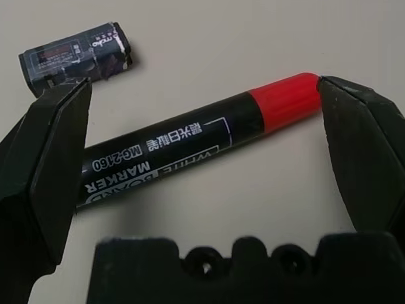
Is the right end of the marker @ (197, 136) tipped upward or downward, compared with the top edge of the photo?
Up.

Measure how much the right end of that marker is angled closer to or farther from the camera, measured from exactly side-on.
15 degrees farther.

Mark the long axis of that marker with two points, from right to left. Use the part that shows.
(322, 87) and (71, 185)

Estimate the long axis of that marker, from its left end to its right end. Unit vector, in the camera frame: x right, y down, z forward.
x=0.90, y=-0.36, z=0.24

